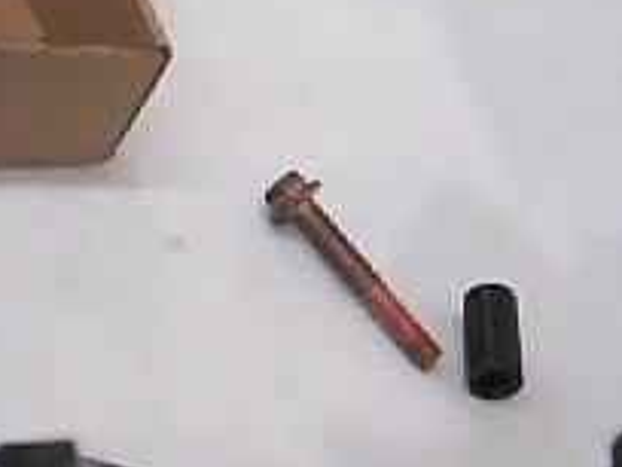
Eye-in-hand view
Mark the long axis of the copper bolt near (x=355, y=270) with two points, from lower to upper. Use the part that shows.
(x=434, y=362) and (x=276, y=180)
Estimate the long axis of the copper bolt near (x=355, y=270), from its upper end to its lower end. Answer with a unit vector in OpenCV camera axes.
[0.65, 0.75, -0.14]
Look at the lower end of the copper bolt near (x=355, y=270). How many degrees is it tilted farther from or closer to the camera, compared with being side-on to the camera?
6 deg closer
